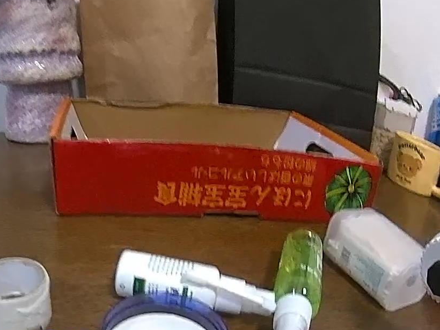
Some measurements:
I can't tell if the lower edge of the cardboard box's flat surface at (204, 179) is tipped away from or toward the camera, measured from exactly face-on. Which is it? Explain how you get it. Normal (right, down, forward): x=0.27, y=0.36, z=-0.89
Result: away
